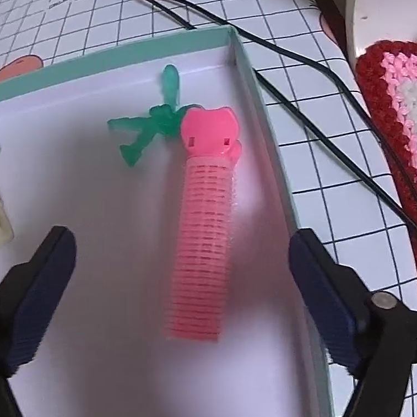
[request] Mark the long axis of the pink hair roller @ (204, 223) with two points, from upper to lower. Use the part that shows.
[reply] (215, 105) and (191, 340)
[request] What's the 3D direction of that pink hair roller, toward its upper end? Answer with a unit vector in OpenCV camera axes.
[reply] (0.09, -0.96, 0.27)
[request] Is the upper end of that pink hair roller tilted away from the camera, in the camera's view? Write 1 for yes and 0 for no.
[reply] 1
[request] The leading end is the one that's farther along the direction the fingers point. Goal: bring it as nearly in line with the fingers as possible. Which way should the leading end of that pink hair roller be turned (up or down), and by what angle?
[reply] turn it down by 48 deg
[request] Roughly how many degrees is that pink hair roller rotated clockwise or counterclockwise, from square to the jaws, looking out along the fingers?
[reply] clockwise by 9 deg
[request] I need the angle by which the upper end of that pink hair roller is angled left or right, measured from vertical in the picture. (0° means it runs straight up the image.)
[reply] right by 6 deg
